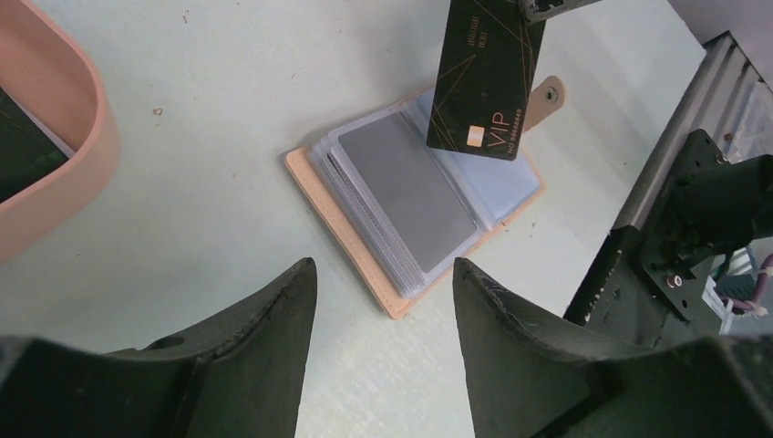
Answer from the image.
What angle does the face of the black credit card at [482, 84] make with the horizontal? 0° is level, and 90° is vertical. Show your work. Normal (right, down, forward): x=-0.10, y=0.18, z=-0.98
Up: x=0.40, y=-0.26, z=-0.88
Result: 40°
